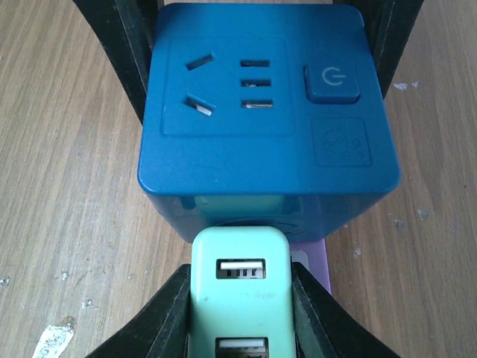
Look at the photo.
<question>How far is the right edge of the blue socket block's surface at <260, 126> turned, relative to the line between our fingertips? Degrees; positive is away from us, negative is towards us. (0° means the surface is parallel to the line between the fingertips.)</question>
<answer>2</answer>
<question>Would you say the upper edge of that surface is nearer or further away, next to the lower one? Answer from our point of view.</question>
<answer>Further away</answer>
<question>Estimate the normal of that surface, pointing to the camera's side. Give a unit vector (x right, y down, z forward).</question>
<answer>x=0.01, y=-0.37, z=-0.93</answer>
